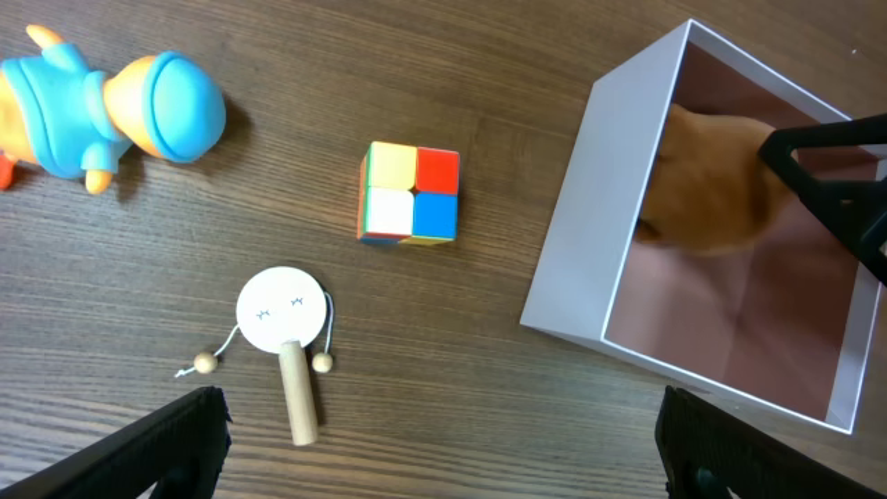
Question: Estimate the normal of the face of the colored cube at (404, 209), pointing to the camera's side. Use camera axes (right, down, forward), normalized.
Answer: [0.28, -0.05, -0.96]

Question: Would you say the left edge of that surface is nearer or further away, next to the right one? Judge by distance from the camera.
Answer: Nearer

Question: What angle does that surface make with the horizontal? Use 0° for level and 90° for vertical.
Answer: 0 deg

